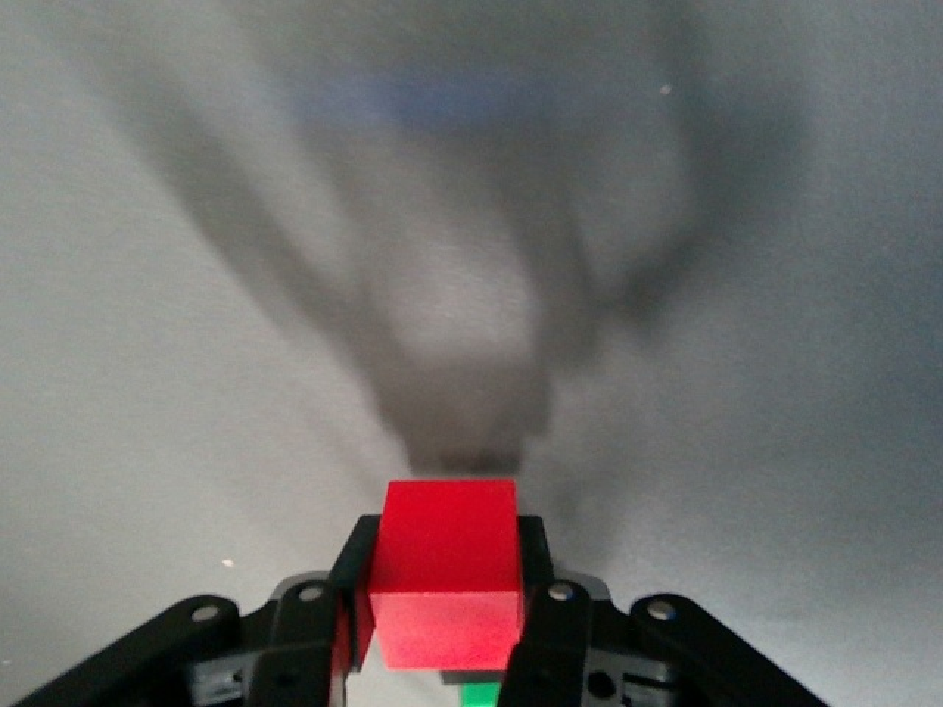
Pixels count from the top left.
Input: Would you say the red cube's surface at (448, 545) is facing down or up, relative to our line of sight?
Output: Up
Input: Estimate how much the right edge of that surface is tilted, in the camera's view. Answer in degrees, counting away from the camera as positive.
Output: -3
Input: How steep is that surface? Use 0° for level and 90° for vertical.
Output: 88 deg
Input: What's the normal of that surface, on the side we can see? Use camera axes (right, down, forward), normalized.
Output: (-0.02, -0.79, -0.61)
